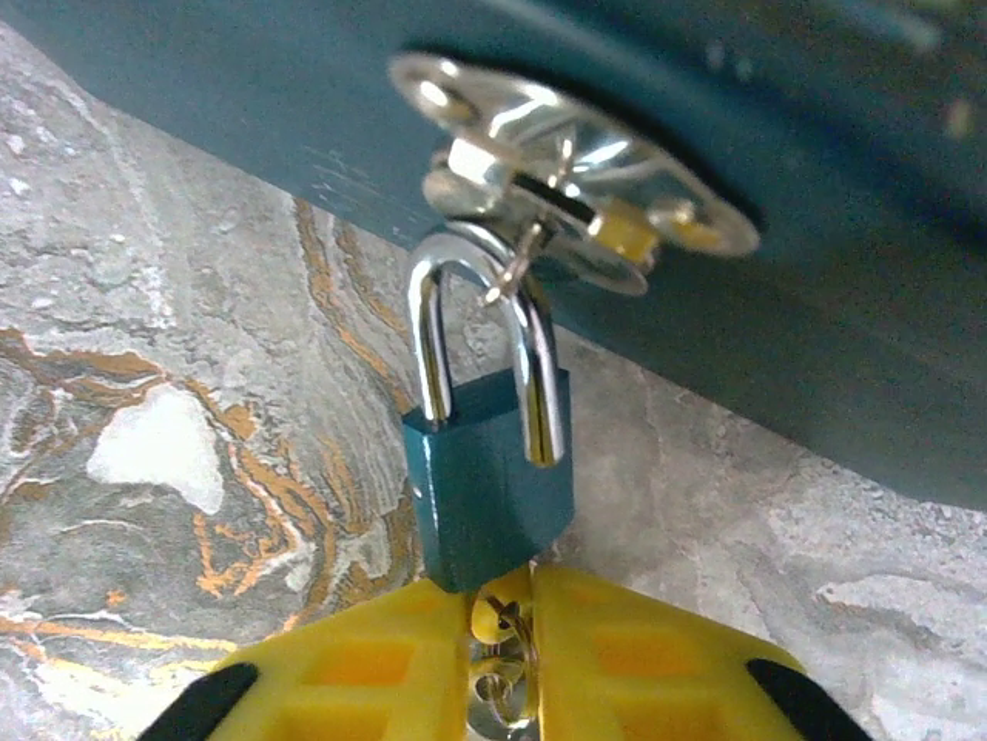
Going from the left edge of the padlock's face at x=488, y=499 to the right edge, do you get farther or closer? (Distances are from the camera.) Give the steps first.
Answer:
Normal (right, down, forward): (0.57, 0.15, -0.81)
Result: Farther.
